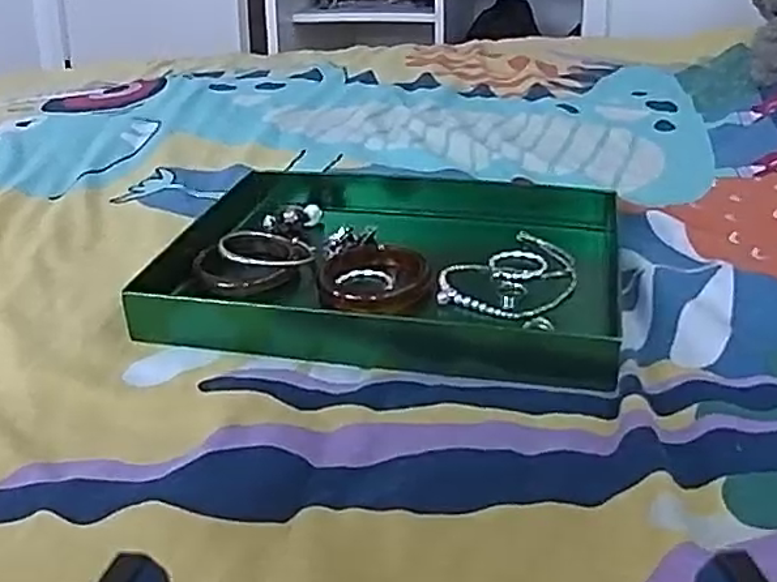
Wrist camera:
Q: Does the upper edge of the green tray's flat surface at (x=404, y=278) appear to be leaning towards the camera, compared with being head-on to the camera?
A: No
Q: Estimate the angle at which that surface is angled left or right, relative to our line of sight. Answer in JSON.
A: {"direction": "left", "degrees": 1}
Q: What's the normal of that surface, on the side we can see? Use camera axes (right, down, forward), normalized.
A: x=-0.02, y=-0.88, z=-0.48
